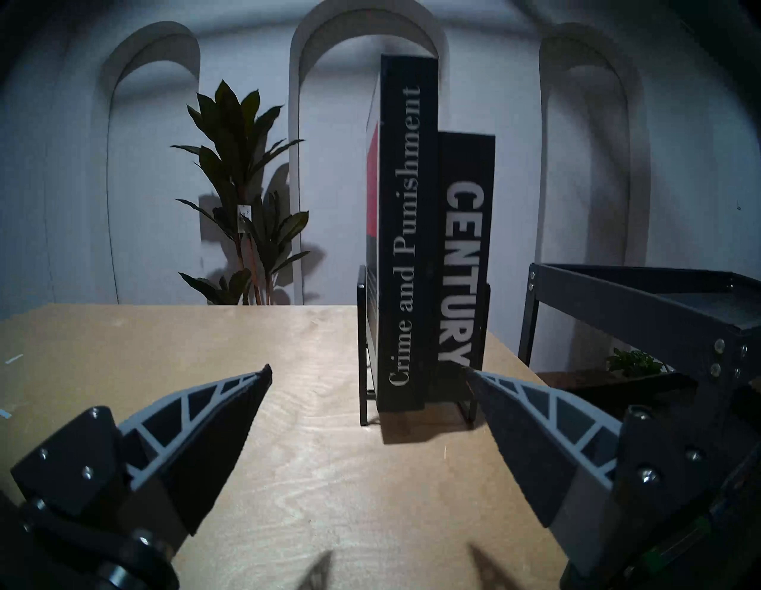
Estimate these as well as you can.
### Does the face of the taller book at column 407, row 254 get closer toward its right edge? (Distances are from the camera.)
no

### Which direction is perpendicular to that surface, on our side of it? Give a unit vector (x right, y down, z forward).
(0.10, 0.23, -0.97)

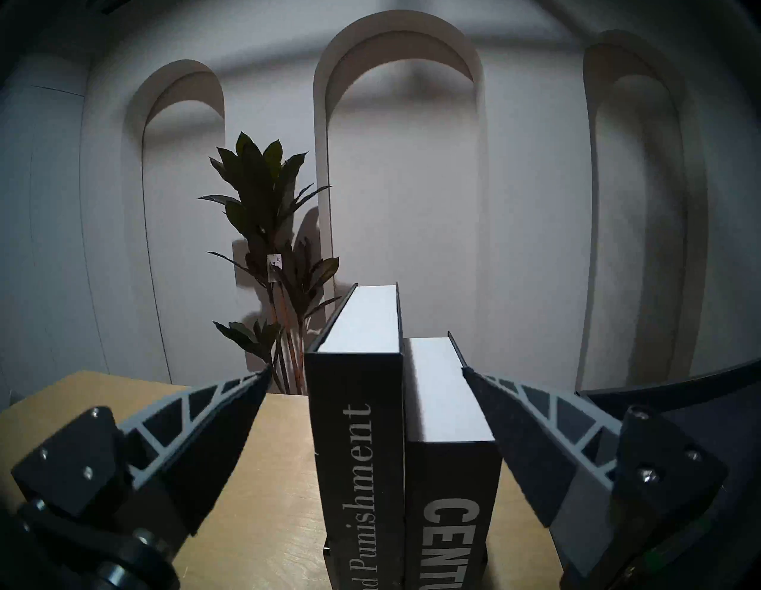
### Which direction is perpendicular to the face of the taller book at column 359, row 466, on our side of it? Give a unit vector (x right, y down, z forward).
(-0.06, 0.21, -0.98)

